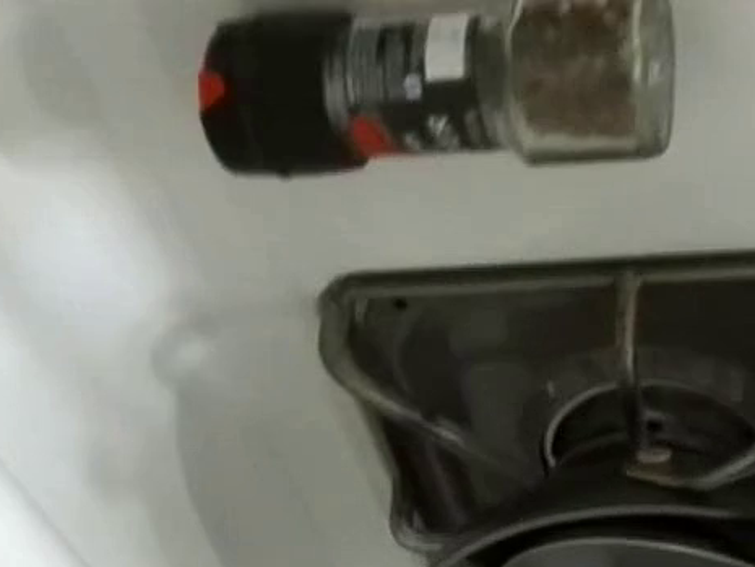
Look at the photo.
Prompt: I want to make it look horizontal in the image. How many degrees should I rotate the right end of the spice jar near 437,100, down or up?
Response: turn it down by 2 deg

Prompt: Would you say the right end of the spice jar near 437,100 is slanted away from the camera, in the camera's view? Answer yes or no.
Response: no

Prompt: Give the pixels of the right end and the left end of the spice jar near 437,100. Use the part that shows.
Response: 672,93 and 199,107

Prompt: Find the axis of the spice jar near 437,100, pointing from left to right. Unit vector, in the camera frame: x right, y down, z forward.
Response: [0.95, -0.01, -0.30]

